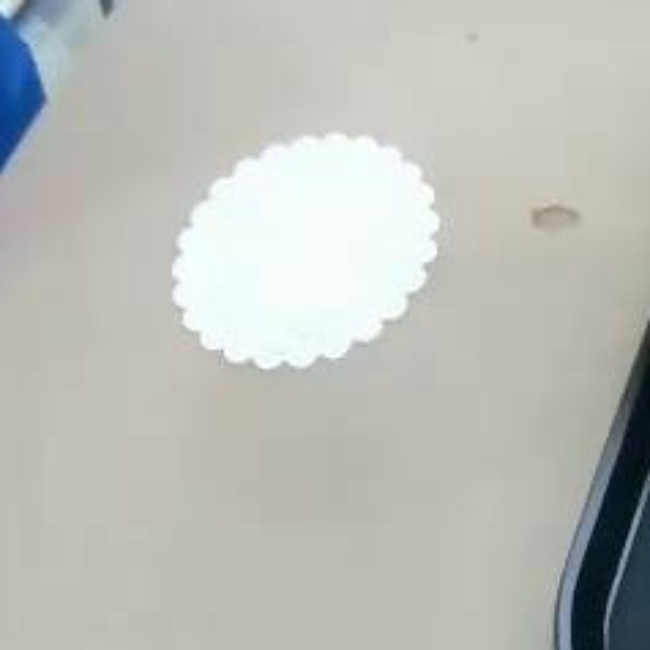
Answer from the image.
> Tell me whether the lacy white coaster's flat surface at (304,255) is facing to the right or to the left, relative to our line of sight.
left
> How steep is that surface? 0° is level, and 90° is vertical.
0°
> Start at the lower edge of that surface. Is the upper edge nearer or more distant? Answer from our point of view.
more distant
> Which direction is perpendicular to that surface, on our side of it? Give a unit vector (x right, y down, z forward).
[-0.24, -0.47, -0.85]
